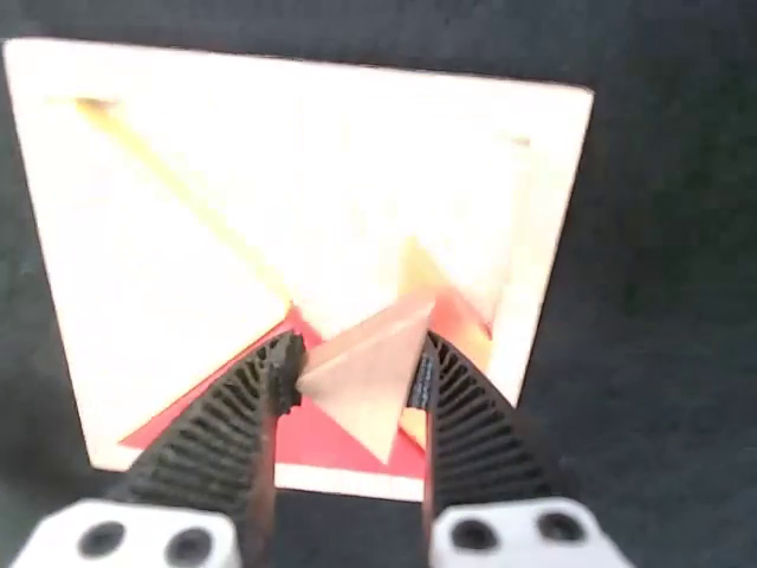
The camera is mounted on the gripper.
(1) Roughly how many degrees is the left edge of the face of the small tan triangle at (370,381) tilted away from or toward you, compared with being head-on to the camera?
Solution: 1° toward me
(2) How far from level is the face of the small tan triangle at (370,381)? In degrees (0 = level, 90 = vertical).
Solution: 5°
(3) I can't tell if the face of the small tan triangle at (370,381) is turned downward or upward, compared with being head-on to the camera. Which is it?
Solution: downward
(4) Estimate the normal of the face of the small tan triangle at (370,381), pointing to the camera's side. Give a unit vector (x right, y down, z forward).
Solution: (0.03, 0.39, -0.92)
